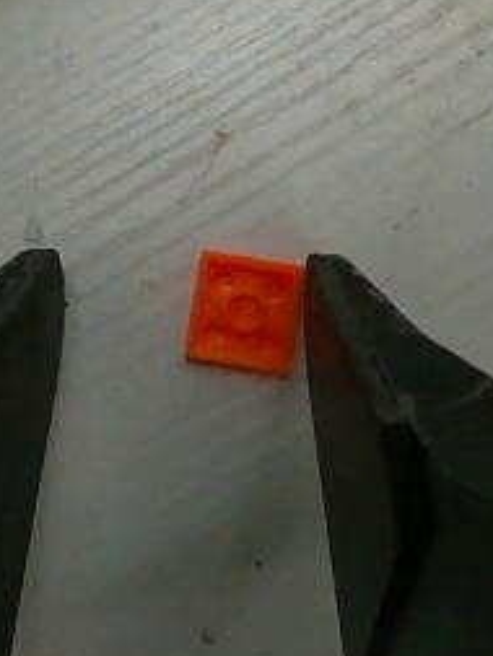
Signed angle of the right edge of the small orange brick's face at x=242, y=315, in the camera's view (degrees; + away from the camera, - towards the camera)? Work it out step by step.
Normal (right, down, forward): [-0.02, -0.04, -1.00]
Result: -1
